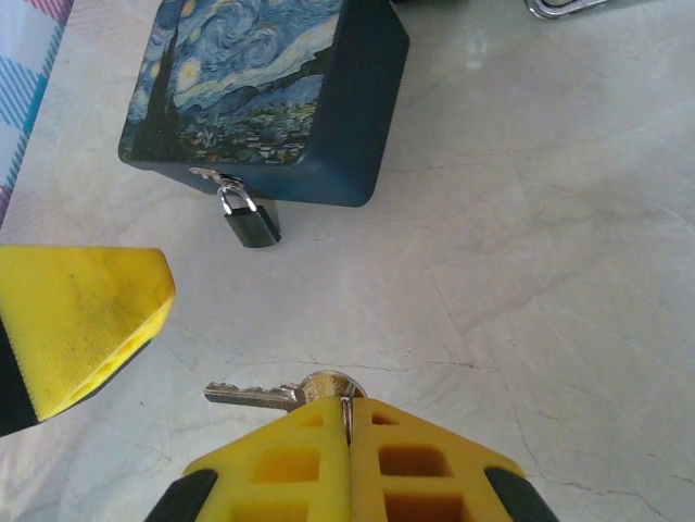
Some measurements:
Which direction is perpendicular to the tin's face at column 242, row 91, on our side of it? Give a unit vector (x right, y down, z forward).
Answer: x=-0.50, y=-0.19, z=-0.84
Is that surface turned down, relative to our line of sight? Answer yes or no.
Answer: No.
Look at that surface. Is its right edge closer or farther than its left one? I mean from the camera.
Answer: Closer.
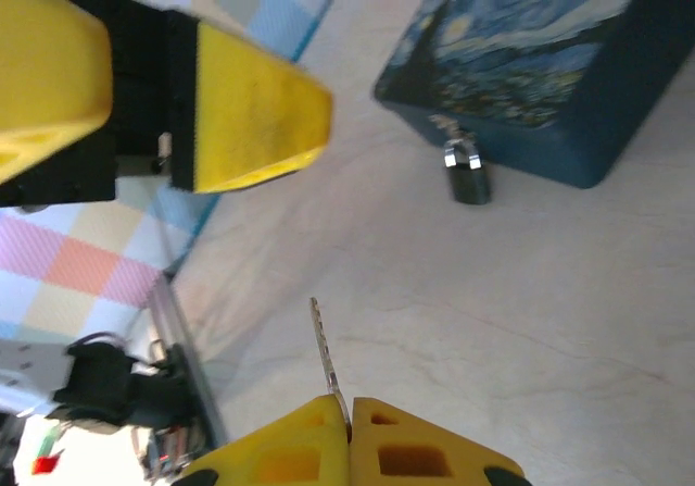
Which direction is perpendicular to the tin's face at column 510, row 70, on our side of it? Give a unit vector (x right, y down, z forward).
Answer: x=-0.70, y=-0.37, z=-0.61
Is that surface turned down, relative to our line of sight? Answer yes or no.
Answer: No.
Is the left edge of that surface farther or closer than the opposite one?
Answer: Farther.
